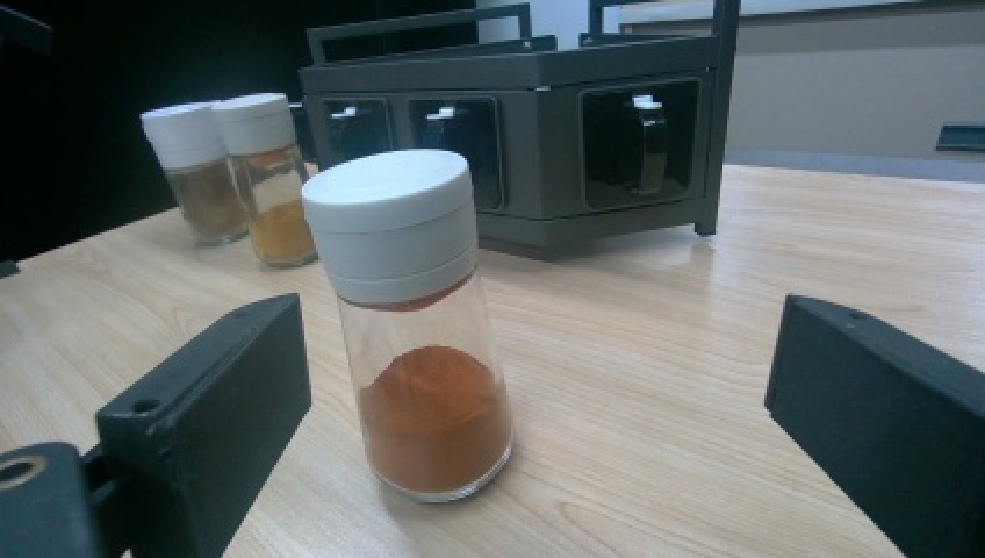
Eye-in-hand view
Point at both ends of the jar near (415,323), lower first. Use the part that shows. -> (444,501) and (388,152)
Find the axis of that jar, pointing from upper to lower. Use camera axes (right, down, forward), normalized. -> (0.07, 0.90, 0.44)
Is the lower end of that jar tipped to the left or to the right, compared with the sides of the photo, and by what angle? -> To the right by 9 degrees
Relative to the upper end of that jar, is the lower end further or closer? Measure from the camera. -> Further
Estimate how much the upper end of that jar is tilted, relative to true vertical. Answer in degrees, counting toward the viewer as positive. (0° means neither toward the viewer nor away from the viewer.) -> 0
